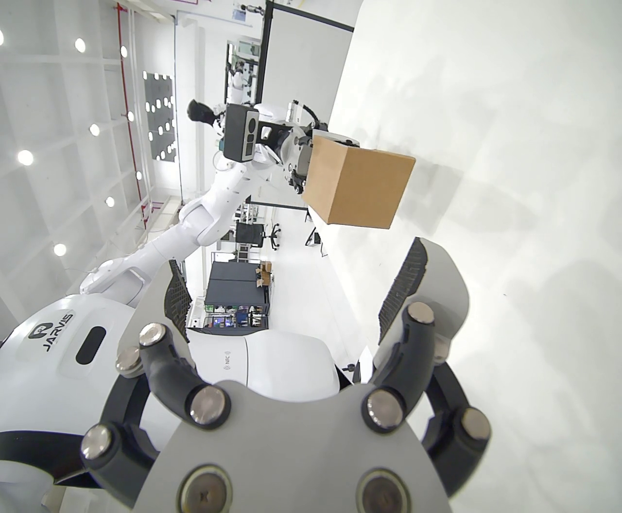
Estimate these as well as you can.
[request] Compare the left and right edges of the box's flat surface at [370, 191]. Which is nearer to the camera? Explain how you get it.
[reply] Normal (right, down, forward): (0.19, 0.54, -0.82)
Result: left
